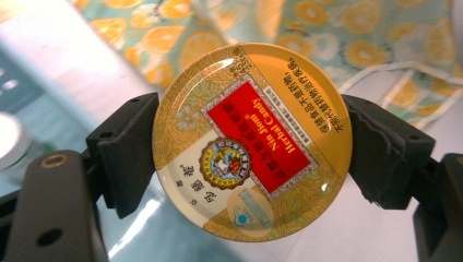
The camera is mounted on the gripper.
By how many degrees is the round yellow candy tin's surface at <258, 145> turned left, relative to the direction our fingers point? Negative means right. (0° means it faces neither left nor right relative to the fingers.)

1

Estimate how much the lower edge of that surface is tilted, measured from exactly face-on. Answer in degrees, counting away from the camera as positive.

5

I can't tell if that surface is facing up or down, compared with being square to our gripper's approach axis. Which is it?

up

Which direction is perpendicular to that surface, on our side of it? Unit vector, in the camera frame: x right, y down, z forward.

[-0.01, 0.03, -1.00]

